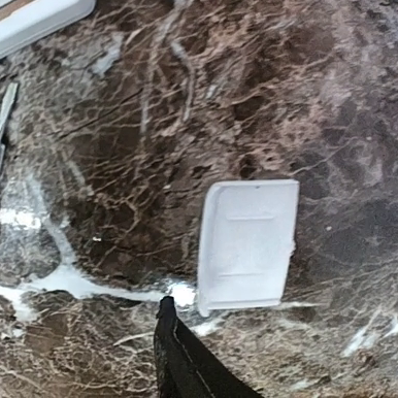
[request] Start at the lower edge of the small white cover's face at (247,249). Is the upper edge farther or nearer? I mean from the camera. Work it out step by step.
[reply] Normal (right, down, forward): (0.17, 0.32, -0.93)
Result: Nearer.
